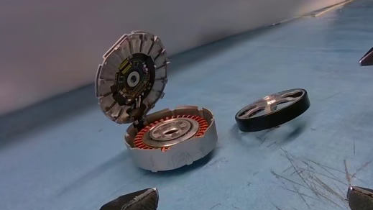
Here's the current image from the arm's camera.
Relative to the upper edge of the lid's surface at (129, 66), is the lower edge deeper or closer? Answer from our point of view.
deeper
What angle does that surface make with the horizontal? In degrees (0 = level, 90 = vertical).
84°
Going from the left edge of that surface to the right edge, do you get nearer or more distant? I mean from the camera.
more distant
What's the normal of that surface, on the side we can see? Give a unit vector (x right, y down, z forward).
[0.59, 0.26, -0.77]
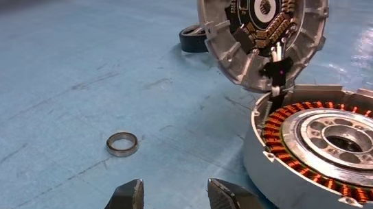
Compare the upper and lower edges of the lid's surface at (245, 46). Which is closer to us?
lower
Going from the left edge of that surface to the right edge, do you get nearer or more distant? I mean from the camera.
more distant
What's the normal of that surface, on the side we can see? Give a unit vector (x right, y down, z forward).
[0.48, -0.11, -0.87]
